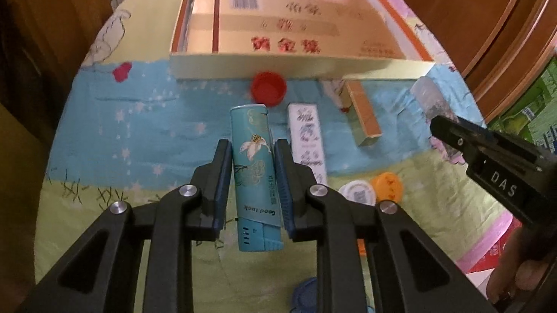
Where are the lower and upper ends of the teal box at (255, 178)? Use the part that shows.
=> (262, 251) and (248, 104)
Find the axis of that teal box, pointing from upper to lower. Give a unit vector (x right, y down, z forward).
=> [0.13, 0.95, -0.27]
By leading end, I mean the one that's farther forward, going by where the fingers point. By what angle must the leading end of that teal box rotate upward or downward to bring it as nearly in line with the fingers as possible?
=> Turn it downward by 41 degrees
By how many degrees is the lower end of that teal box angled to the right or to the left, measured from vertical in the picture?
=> To the right by 6 degrees
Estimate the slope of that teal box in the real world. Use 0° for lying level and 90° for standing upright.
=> 4 degrees
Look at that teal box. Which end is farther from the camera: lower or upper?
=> The upper end
